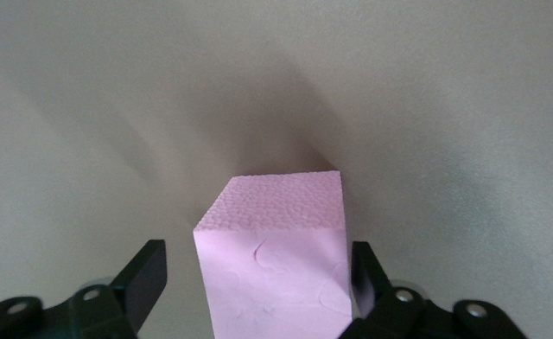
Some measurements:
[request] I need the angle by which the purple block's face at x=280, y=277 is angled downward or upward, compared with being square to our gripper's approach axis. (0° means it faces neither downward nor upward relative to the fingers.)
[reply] downward by 9 deg
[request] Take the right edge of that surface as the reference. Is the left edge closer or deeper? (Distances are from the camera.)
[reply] deeper
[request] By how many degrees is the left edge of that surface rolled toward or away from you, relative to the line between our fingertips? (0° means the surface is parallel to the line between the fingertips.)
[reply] away from me by 9 deg
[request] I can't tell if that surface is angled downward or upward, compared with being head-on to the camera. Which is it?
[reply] downward
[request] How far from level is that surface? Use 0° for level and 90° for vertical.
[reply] 1 deg
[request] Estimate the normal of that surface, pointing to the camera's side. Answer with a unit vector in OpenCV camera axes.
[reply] [-0.16, 0.33, -0.93]
